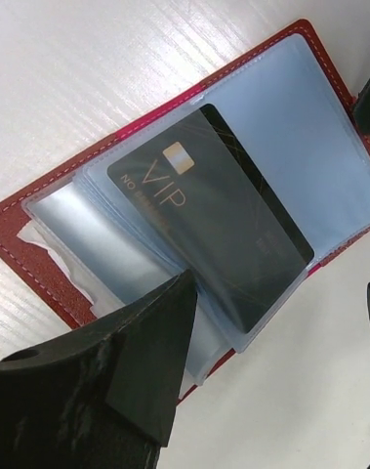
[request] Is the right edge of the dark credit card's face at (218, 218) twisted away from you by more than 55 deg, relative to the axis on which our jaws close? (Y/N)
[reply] N
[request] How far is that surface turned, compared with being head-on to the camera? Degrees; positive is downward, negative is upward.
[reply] -7
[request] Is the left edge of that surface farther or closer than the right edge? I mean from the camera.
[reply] closer
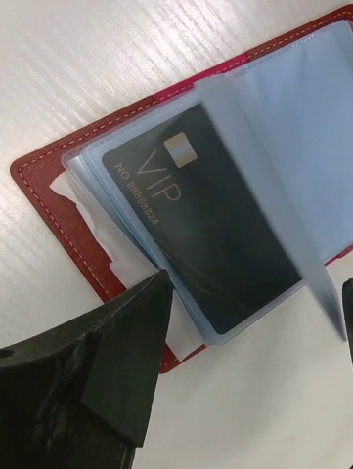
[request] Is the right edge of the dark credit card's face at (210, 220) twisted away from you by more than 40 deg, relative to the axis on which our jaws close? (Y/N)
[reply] N
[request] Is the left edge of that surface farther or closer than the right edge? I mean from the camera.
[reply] closer
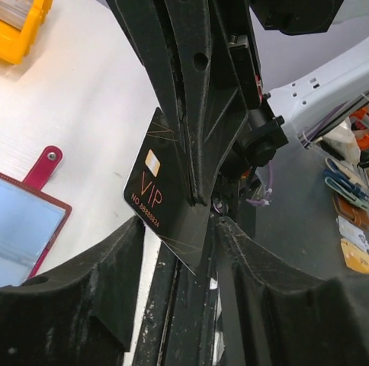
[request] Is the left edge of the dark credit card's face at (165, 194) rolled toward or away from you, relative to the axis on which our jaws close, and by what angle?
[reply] toward by 65 deg
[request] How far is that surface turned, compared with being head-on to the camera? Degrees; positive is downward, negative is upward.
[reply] -7
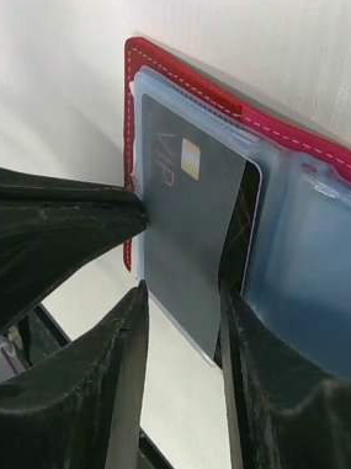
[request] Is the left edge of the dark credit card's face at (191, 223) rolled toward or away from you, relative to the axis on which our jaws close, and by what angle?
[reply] away by 51 deg
